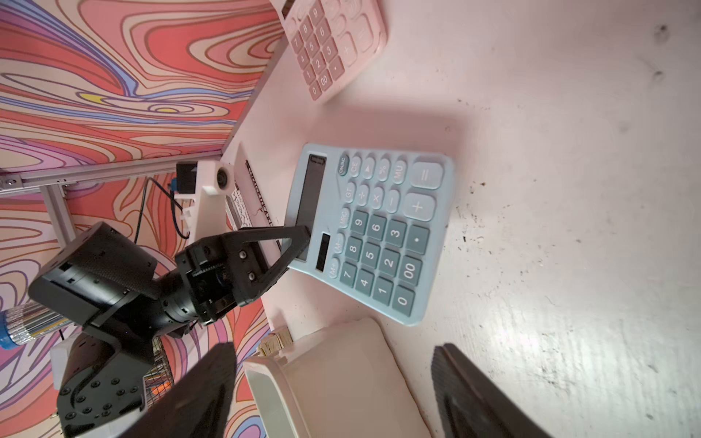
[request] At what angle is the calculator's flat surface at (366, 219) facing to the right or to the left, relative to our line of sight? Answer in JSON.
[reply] {"direction": "left", "degrees": 30}
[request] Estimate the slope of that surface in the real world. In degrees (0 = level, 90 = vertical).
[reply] 25 degrees
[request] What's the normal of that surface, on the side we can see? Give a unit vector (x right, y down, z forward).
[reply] x=-0.55, y=-0.05, z=-0.83
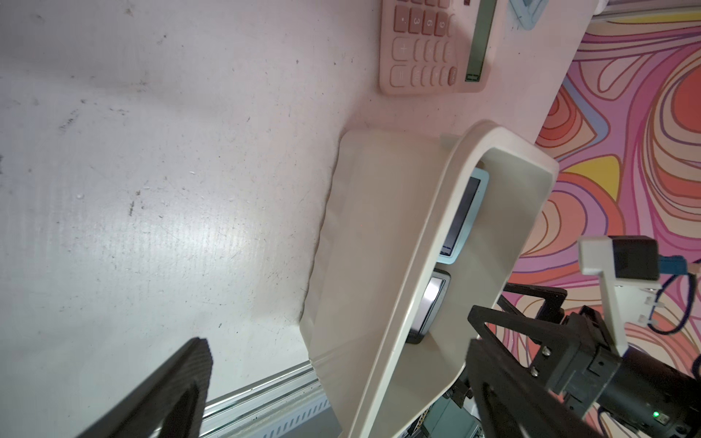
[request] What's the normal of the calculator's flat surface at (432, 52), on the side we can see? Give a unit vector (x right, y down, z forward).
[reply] x=0.50, y=0.44, z=-0.75
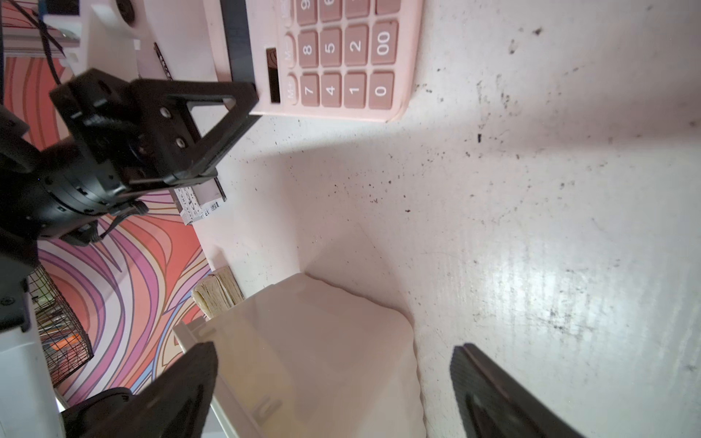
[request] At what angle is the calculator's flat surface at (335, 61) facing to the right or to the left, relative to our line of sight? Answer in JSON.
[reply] {"direction": "left", "degrees": 33}
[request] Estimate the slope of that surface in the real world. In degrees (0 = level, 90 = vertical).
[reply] 10 degrees
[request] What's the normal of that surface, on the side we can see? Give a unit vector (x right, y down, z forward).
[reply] x=-0.50, y=0.37, z=-0.78
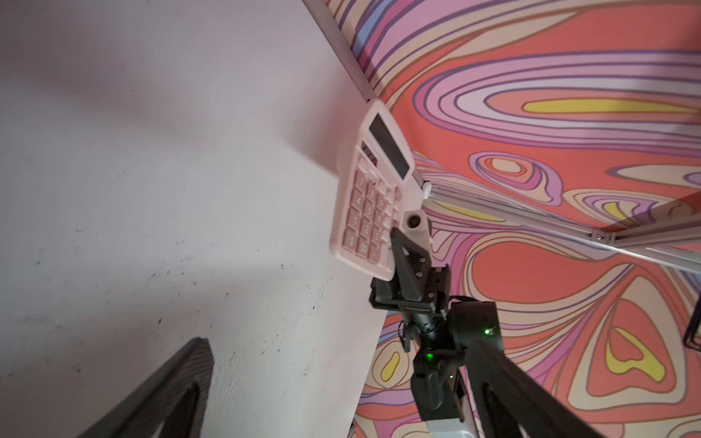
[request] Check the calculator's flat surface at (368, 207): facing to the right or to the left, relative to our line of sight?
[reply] Right
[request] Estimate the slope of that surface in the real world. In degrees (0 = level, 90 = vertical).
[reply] 17 degrees
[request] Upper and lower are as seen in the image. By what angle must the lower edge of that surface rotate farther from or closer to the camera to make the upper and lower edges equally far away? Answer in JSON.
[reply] {"turn": "none", "degrees": 0}
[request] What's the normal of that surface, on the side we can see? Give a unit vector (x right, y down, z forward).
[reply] x=0.82, y=0.02, z=-0.58
